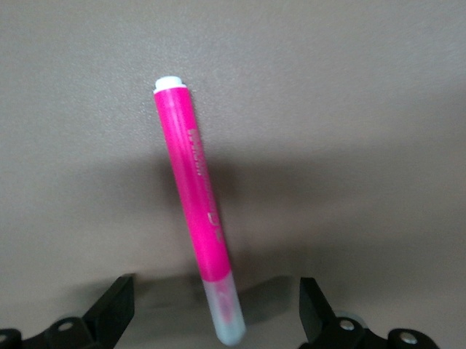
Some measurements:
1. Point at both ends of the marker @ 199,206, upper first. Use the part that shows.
166,76 and 235,344
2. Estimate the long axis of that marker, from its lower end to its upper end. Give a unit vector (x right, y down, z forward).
(-0.22, -0.96, -0.17)
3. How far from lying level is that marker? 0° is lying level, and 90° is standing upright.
0 deg.
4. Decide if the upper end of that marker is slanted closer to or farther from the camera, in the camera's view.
Closer to the camera.
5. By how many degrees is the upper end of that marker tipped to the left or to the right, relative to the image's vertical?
14 deg to the left.
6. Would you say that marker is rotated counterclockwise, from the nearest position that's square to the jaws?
Yep.
